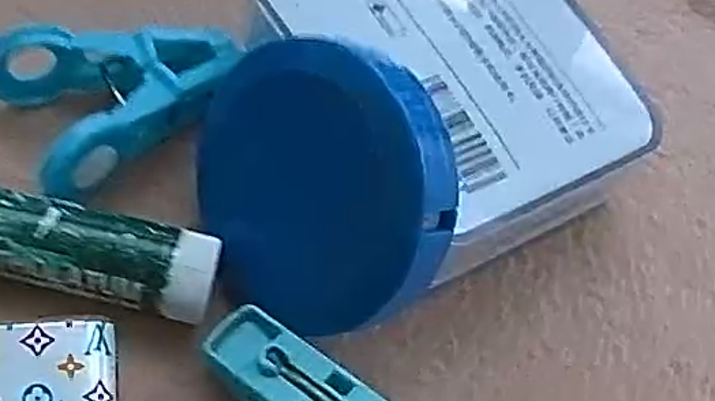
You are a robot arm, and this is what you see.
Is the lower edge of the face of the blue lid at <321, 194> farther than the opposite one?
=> Yes.
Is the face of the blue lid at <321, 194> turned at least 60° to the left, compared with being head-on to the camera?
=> No.
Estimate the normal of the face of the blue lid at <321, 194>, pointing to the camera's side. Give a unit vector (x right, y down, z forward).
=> x=-0.54, y=0.12, z=-0.83
